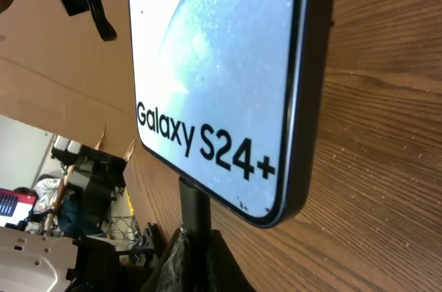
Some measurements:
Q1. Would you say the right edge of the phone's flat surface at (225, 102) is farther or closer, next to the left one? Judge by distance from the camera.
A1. Closer.

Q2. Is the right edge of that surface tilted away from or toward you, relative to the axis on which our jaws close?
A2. Toward.

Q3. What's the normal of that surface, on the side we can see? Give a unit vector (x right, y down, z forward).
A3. (-0.74, 0.16, -0.65)

